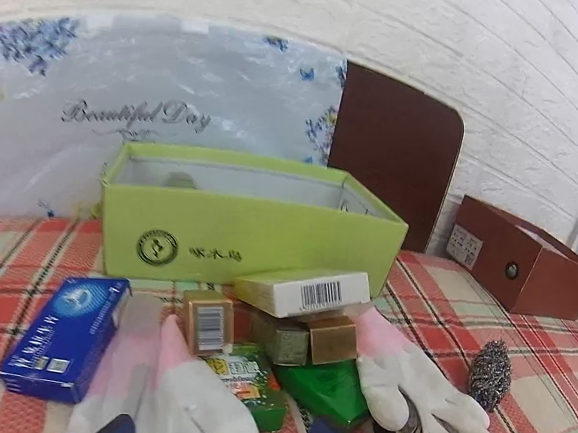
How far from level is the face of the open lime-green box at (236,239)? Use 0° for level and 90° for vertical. 88°
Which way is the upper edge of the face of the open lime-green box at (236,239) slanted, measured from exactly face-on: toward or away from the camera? Toward the camera
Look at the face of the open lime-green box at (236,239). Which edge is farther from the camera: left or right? The right edge
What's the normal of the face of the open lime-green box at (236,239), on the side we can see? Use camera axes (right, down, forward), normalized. [0.24, 0.42, -0.87]
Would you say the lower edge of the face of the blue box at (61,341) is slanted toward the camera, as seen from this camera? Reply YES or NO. YES
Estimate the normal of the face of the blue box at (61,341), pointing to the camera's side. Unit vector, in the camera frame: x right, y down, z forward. [0.11, -0.92, -0.38]
